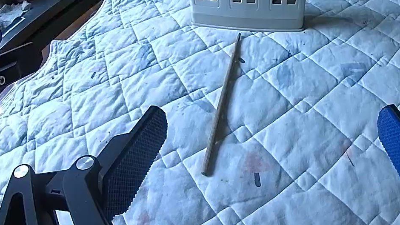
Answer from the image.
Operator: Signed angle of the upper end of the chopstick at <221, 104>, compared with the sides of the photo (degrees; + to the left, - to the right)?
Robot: -15
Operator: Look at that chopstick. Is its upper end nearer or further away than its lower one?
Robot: further away
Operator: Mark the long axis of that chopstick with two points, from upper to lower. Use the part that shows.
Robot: <240, 33> and <203, 174>
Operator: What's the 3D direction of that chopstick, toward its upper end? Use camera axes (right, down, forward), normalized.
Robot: x=0.25, y=-0.75, z=0.61
